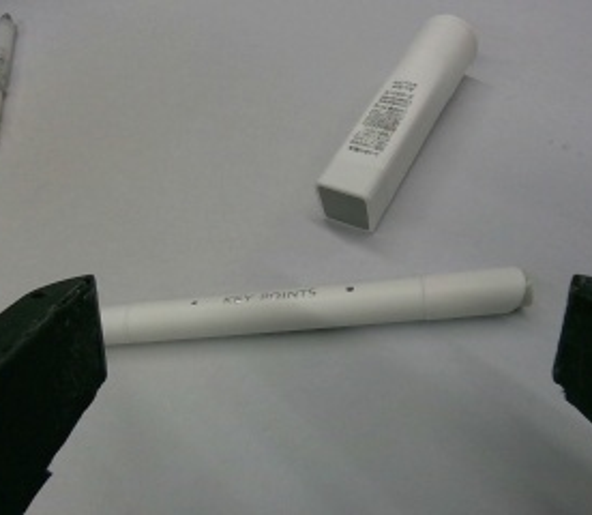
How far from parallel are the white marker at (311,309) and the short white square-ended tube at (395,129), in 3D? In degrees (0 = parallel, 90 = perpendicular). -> 58 deg
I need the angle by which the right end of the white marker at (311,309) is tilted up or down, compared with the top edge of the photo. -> Up by 5 deg
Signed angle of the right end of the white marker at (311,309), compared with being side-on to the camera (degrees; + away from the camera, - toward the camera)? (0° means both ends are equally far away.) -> -11
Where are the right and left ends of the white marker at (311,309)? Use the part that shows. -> (529,290) and (102,326)
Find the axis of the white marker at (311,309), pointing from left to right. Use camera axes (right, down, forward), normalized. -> x=0.98, y=-0.11, z=-0.18
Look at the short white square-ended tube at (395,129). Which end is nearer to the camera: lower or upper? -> Lower
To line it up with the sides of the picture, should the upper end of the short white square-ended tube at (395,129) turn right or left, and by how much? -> Turn it left by 33 deg
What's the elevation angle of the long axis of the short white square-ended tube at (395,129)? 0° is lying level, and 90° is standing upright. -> 3 deg
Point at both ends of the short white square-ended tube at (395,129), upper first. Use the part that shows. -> (464,21) and (335,221)
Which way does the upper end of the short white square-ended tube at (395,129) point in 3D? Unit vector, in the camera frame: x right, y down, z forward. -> x=0.51, y=-0.79, z=0.34
